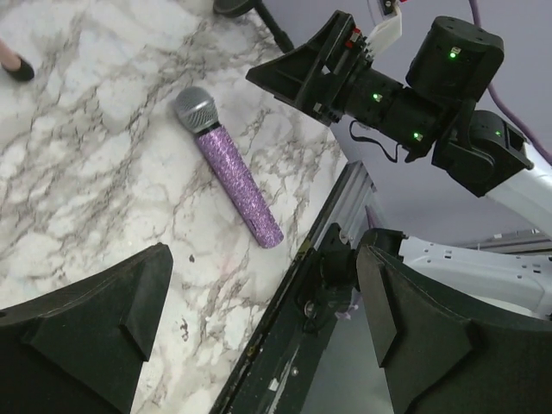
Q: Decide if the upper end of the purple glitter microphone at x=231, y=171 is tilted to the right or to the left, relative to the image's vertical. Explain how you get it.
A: Ends: upper x=183, y=90; lower x=275, y=245
Result: To the left.
